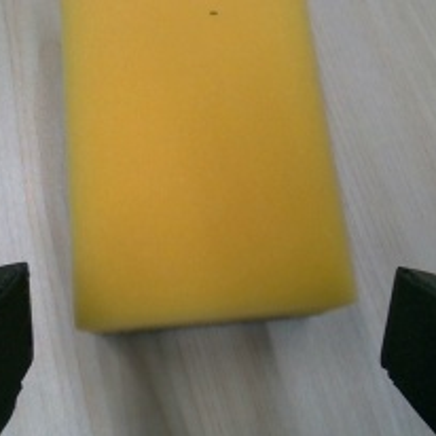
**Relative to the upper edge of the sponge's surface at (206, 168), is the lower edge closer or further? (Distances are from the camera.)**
closer

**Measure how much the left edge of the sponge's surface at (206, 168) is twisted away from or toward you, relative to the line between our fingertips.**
1 deg away

